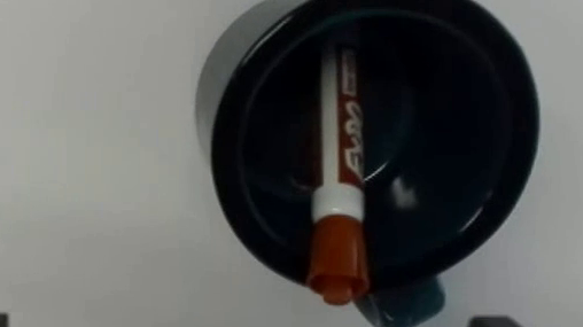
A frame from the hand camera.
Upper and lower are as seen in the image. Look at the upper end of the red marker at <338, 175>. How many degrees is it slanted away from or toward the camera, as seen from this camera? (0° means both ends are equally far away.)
Away by 34°.

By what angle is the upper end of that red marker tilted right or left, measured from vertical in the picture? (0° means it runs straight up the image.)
0°.

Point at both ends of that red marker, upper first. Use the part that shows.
<338, 43> and <338, 304>

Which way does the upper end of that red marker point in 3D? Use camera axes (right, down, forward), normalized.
[0.02, -0.83, 0.56]

